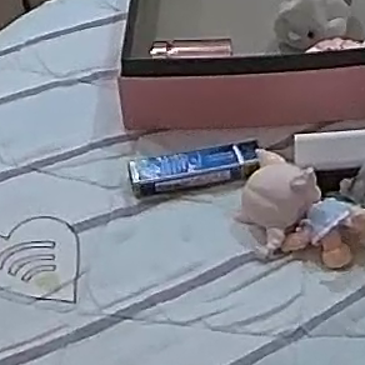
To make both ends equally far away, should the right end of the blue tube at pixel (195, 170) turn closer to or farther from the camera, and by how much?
turn it 7 deg closer to the camera
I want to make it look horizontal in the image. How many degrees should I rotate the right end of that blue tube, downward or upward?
turn it 11 deg down
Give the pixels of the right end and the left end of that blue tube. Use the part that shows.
(261, 156) and (128, 181)
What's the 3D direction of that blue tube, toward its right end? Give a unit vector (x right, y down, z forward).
x=0.97, y=-0.20, z=0.11
